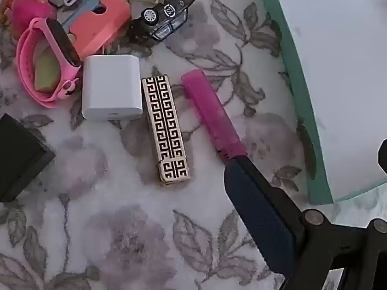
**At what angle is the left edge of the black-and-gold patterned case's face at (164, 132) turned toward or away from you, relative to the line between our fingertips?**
4 degrees away from me.

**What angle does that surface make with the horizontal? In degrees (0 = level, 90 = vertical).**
1 degree.

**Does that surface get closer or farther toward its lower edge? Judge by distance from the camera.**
Closer.

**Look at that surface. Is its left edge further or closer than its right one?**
Closer.

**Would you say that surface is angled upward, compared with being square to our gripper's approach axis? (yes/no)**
Yes.

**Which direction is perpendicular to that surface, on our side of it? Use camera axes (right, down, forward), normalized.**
[0.24, -0.21, -0.95]

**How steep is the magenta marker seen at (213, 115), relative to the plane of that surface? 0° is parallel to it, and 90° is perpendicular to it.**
1 degree.

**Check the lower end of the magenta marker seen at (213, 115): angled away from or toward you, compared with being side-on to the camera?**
Toward me.

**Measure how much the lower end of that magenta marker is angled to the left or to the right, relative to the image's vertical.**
28 degrees to the right.

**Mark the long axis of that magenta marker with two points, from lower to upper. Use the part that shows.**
(237, 160) and (188, 71)

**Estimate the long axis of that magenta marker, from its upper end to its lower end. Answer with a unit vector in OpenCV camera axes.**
[0.45, 0.89, -0.09]

